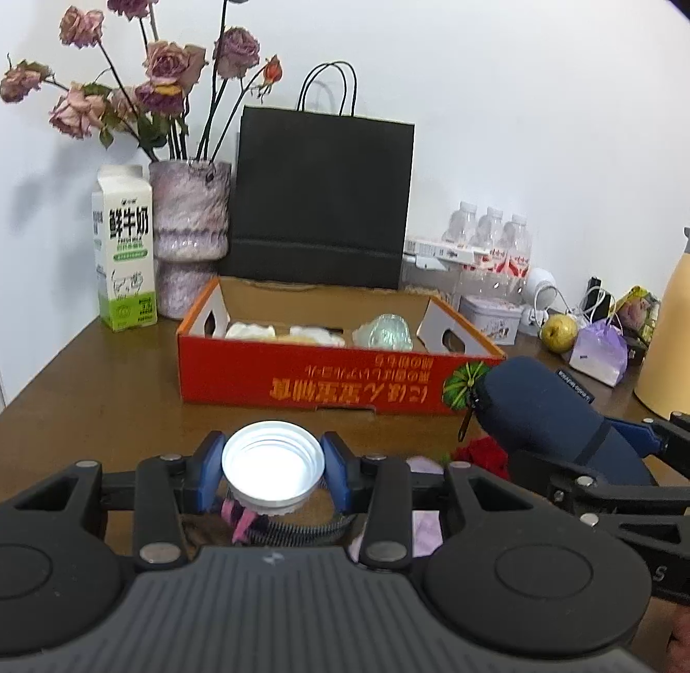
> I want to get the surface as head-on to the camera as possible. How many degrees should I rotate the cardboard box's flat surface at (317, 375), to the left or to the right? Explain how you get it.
Normal (right, down, forward): (0.15, 0.41, -0.90)
Result: turn it 5° to the left
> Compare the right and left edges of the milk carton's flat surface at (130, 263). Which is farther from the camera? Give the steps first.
Normal (right, down, forward): (0.75, 0.32, -0.58)
Result: the right edge
